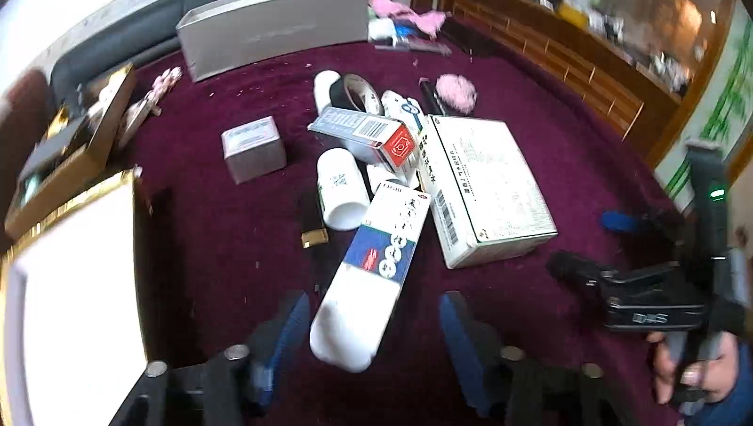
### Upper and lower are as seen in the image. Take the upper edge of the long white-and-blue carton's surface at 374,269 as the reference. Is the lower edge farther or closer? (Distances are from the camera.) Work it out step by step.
Normal (right, down, forward): (0.09, -0.58, -0.81)
Result: Closer

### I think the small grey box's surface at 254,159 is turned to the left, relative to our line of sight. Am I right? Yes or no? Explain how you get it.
Normal (right, down, forward): (0.44, 0.73, -0.52)
Result: No

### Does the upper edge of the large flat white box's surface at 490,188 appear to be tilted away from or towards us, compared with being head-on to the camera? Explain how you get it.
Normal (right, down, forward): (0.19, -0.47, -0.86)
Result: Away

